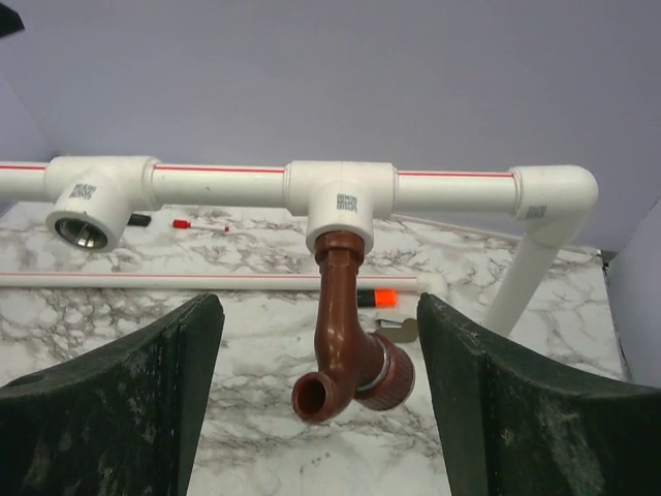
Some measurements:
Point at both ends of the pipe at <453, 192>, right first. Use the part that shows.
<517, 192> and <394, 191>
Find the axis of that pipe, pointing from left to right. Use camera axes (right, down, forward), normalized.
x=1.00, y=0.01, z=-0.01
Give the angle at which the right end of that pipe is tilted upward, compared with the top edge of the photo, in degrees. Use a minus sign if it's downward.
0
